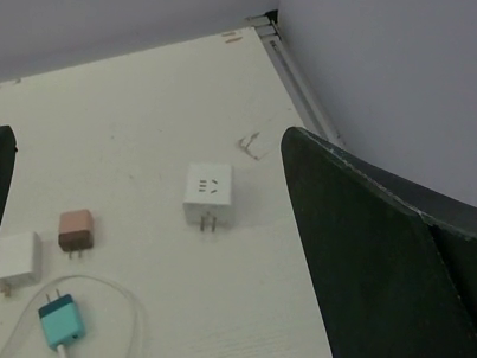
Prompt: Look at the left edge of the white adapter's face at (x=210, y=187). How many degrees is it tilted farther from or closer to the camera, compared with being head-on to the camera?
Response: Farther by 5°

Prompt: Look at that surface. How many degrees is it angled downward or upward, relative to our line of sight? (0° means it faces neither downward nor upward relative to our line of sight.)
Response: Up by 31°

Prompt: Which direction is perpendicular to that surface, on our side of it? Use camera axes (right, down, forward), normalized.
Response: x=-0.03, y=-0.53, z=-0.84

